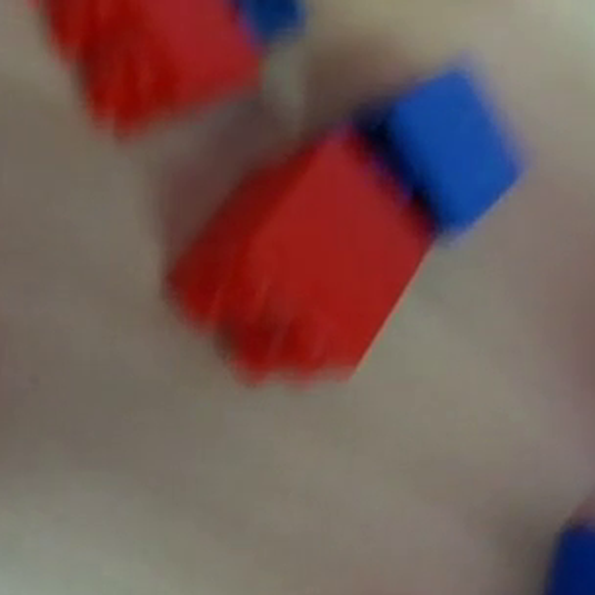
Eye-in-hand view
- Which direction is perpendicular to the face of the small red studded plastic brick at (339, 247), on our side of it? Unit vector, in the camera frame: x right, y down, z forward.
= x=0.60, y=-0.12, z=-0.79
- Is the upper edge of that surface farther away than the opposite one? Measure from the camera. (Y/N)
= Y
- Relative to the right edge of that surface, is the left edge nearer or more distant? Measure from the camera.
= Nearer
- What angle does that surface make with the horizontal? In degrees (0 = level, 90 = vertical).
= 0°
